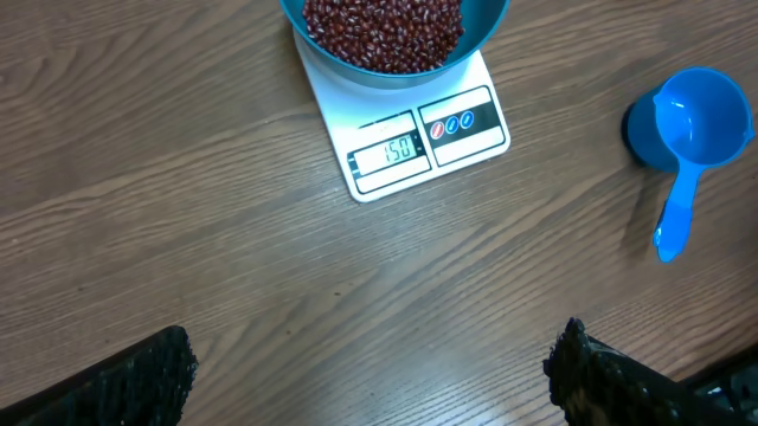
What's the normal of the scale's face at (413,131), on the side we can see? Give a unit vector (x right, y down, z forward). [0.09, 0.01, -1.00]
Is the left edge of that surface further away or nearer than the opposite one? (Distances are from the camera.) nearer
